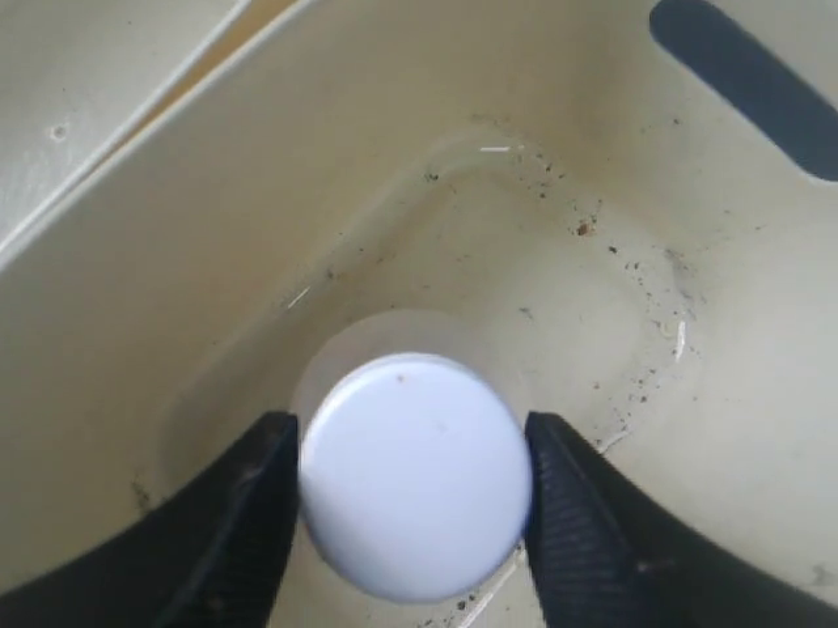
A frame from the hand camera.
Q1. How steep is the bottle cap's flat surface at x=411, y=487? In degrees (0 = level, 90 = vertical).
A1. 14 deg

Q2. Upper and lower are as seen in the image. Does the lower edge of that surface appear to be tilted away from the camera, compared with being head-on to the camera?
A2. Yep

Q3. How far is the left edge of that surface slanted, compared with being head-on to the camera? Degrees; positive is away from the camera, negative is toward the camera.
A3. 0

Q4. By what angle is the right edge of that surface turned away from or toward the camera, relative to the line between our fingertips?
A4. 1 deg toward

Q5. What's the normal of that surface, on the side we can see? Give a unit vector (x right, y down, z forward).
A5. (0.00, 0.11, -0.99)

